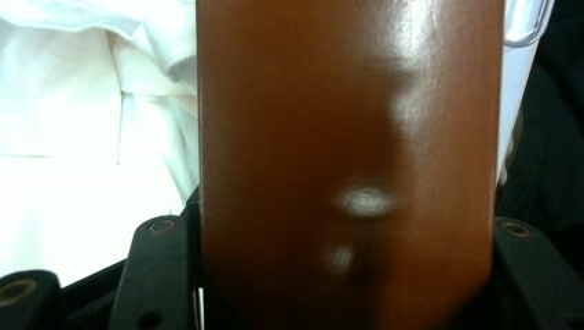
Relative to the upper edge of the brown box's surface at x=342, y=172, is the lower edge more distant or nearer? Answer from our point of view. more distant
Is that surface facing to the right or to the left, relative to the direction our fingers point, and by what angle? 5 deg to the left
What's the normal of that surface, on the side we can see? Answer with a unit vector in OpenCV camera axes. [-0.08, 0.11, -0.99]
